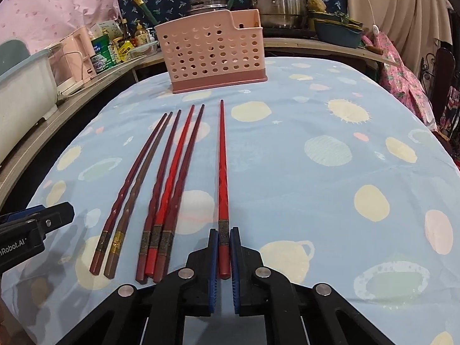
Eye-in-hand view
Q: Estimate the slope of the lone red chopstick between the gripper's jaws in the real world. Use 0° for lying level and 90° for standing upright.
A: 2°
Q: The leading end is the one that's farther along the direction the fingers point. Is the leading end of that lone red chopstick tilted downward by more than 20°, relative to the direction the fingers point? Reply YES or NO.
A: NO
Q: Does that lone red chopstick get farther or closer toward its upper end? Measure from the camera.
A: Farther
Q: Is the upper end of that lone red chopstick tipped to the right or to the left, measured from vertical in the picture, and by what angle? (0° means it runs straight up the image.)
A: Left by 1°
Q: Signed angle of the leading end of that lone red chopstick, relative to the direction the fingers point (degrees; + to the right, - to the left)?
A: -1
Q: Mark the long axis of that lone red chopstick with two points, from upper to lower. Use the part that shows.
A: (221, 100) and (225, 279)
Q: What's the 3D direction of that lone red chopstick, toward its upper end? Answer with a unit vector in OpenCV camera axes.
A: (-0.04, -0.68, 0.73)
